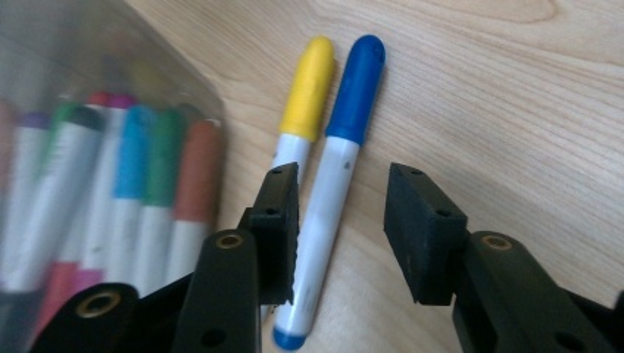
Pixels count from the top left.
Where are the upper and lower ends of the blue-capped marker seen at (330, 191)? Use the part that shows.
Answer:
(370, 35) and (289, 351)
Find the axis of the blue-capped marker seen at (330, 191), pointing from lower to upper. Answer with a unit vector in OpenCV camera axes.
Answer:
[0.25, -0.97, 0.03]
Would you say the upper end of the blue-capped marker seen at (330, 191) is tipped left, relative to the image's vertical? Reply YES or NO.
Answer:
NO
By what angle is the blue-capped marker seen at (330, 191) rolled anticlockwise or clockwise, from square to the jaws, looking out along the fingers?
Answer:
clockwise by 15°
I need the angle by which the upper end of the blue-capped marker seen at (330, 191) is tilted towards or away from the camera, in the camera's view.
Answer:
0°
